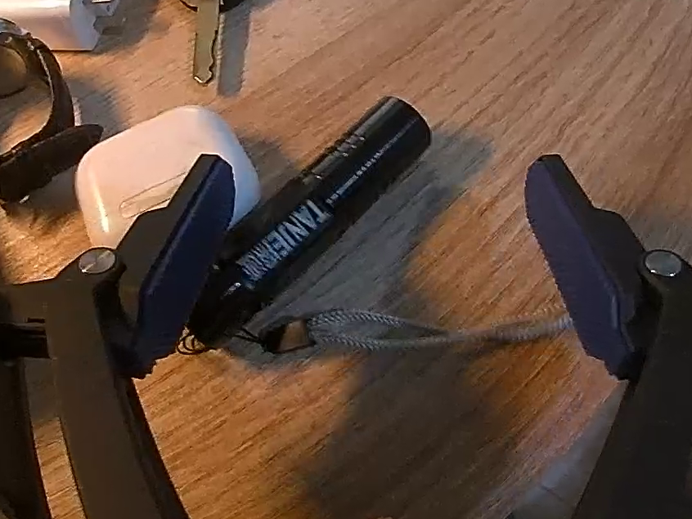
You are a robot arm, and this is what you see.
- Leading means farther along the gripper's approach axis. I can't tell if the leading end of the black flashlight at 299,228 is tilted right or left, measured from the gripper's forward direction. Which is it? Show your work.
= Ends: right 415,108; left 180,341
Axis, left to right (right, down, forward): [0.64, -0.72, 0.25]
Fingers: [0.05, -0.66, 0.75]
Result: right
